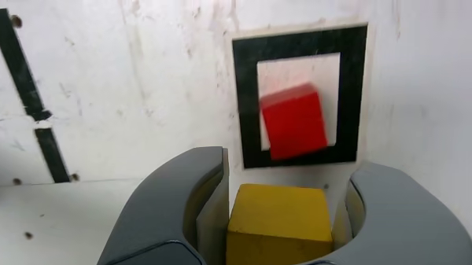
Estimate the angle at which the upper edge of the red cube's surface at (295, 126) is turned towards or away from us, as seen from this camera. Towards by 16 deg.
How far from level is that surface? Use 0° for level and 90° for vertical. 2 deg.
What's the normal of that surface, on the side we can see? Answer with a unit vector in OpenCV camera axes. (-0.03, 0.28, -0.96)
